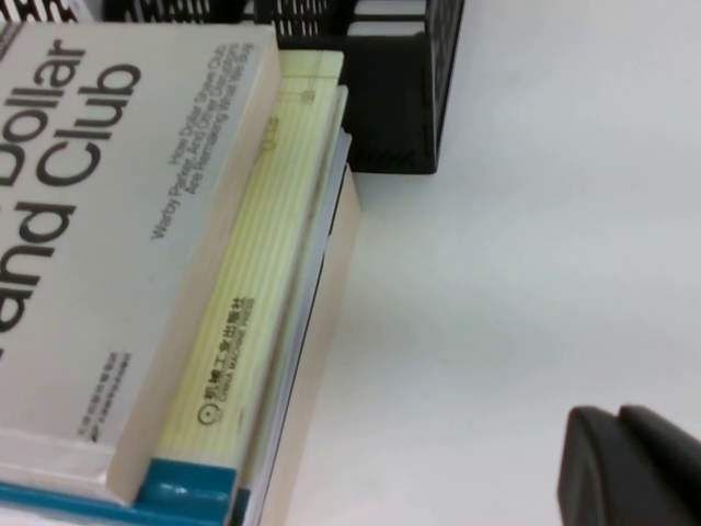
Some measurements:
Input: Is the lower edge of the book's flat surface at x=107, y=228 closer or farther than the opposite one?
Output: Closer
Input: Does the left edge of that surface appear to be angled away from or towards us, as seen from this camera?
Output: Away
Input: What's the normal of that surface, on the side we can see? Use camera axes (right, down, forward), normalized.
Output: (-0.13, -0.53, -0.84)
